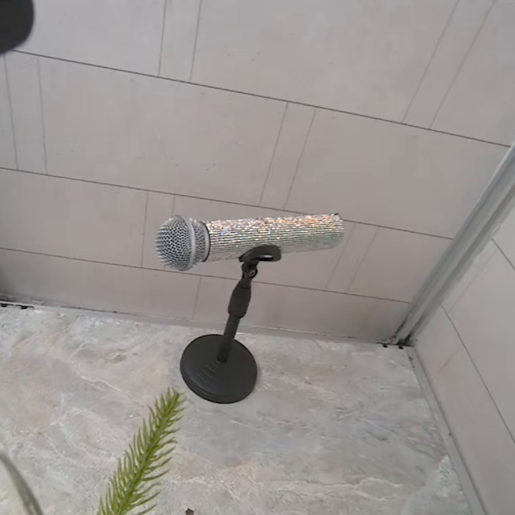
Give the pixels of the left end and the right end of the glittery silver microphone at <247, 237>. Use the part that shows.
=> <156, 247> and <342, 226>
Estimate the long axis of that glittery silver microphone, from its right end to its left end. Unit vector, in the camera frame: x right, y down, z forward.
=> [-0.83, 0.09, -0.55]
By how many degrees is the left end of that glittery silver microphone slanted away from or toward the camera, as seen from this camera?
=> toward by 34 degrees
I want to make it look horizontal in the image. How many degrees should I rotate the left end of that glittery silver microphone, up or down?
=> turn it up by 6 degrees
